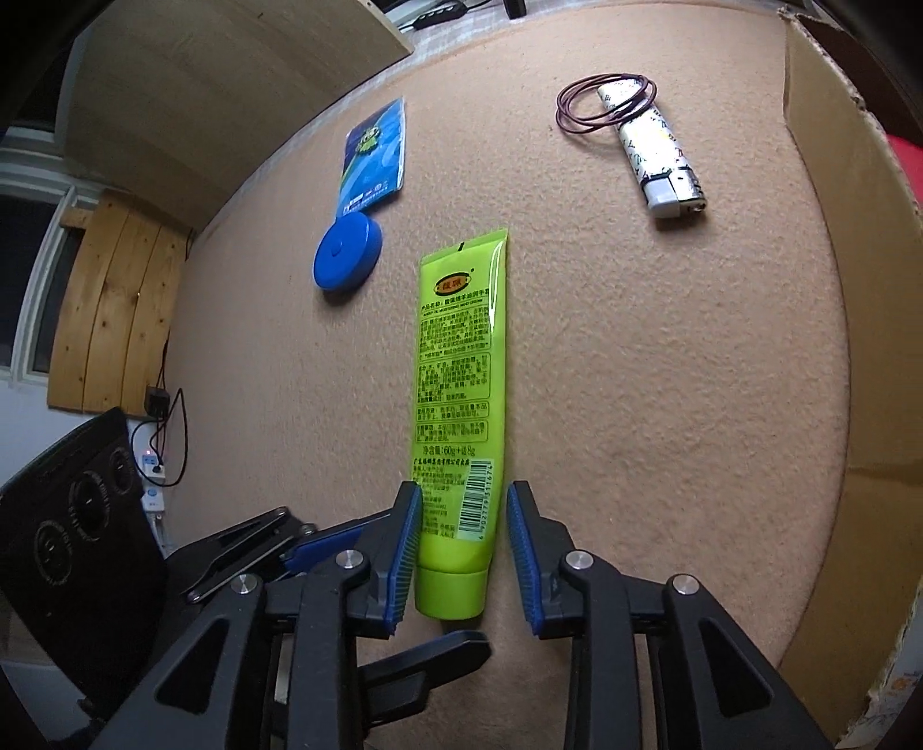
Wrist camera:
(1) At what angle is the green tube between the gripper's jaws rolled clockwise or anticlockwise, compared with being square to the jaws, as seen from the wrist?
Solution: 1 degree clockwise.
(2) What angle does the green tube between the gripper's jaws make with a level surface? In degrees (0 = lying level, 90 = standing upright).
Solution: 6 degrees.
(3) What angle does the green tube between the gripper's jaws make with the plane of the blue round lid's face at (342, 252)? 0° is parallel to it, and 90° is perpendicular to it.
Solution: 7 degrees.
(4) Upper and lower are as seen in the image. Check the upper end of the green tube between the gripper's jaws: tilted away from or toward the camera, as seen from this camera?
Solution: Away.
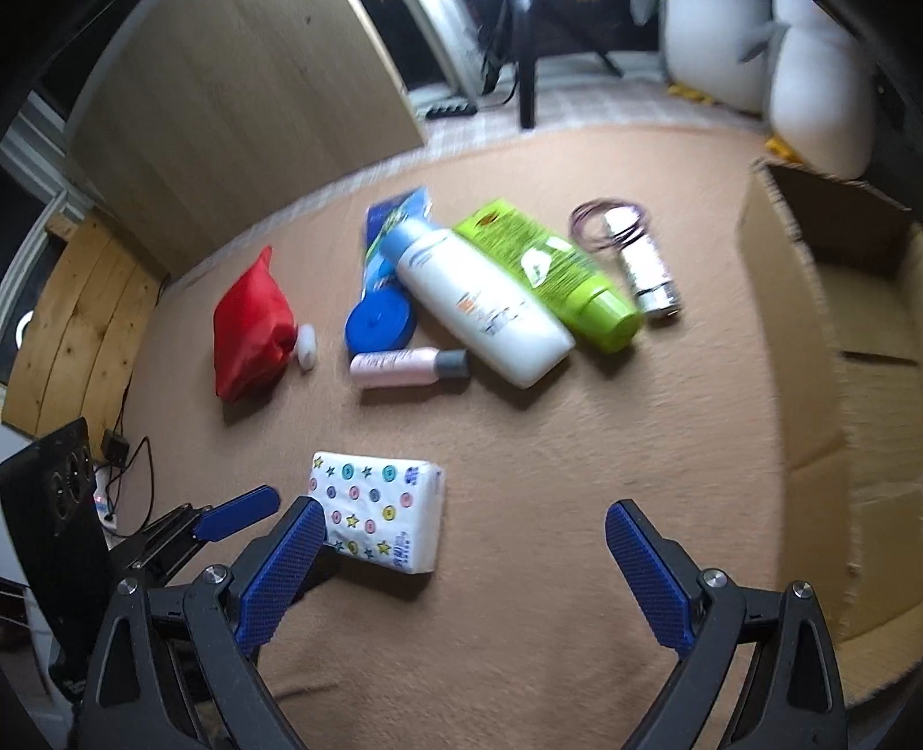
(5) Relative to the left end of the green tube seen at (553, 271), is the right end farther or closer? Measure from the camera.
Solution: Closer.
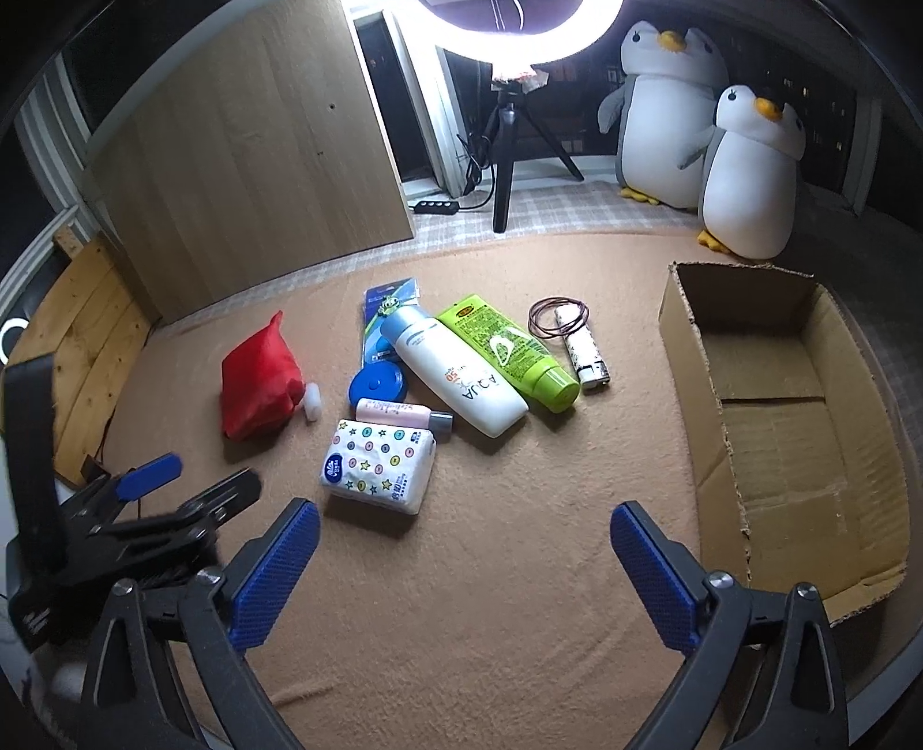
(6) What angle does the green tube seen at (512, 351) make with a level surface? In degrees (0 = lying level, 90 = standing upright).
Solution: 8 degrees.
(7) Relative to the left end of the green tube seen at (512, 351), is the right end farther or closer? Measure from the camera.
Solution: Closer.
